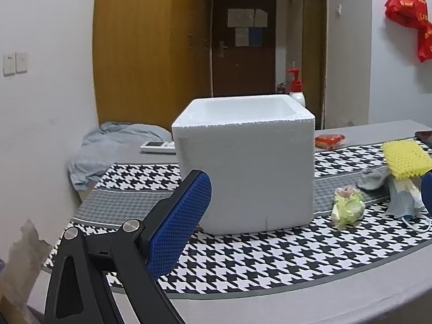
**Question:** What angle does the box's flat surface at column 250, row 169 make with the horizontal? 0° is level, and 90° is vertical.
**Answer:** 90°

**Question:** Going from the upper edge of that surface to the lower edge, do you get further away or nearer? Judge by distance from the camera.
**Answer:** Further away

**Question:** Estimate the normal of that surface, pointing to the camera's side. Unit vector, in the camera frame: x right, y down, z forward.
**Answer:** x=-0.06, y=0.42, z=-0.91

